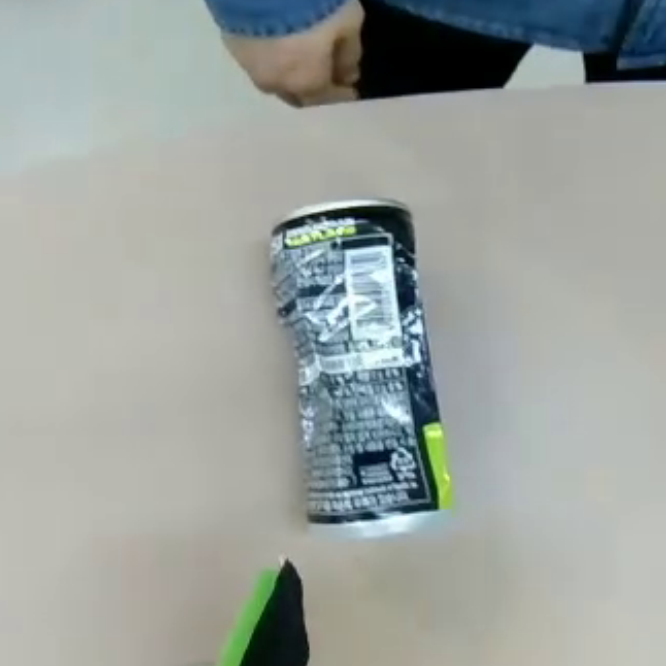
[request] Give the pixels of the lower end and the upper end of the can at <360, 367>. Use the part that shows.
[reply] <384, 533> and <340, 201>
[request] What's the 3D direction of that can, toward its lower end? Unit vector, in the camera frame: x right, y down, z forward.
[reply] [0.12, 0.97, -0.21]
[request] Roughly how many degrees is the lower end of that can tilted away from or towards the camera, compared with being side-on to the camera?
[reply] Towards by 9 degrees.
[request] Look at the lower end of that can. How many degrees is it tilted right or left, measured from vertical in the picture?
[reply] Right by 7 degrees.
